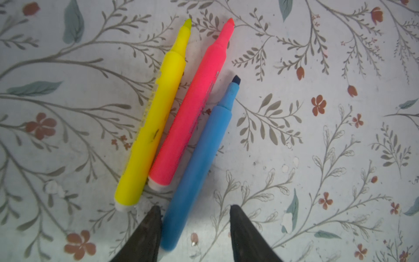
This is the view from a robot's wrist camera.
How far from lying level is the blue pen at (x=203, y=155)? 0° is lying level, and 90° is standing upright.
3°
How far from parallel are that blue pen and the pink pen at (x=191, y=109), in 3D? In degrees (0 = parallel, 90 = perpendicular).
3°
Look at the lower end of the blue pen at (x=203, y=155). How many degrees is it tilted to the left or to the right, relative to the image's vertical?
Left by 24°
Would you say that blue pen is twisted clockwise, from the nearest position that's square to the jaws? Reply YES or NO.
YES
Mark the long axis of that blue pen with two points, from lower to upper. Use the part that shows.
(x=162, y=248) and (x=238, y=76)
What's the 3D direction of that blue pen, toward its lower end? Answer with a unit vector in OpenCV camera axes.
(-0.42, 0.89, -0.16)
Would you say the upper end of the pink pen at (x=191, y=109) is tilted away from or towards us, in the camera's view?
Away
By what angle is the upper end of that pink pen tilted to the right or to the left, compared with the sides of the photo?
Right by 24°
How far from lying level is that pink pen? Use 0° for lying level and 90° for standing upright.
1°
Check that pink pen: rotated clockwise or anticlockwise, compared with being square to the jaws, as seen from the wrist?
Clockwise
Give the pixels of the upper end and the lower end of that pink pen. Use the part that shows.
(x=231, y=18) and (x=155, y=190)
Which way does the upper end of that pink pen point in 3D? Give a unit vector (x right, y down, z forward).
(0.41, -0.90, 0.11)
